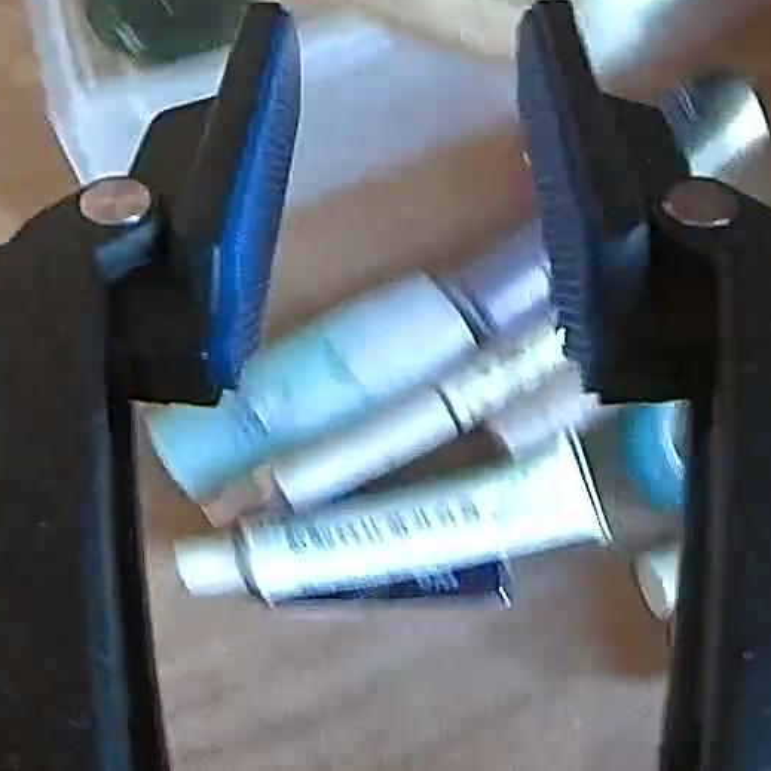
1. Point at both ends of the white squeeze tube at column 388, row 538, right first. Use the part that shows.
column 595, row 486 and column 177, row 566
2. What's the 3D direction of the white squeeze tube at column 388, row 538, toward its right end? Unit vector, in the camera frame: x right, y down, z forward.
(0.96, -0.18, 0.20)
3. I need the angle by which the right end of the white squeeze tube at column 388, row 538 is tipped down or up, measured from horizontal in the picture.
Up by 11 degrees.
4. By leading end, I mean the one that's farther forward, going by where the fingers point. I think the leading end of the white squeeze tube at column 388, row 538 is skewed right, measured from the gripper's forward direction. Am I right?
Yes.
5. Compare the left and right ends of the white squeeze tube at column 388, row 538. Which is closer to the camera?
Left.
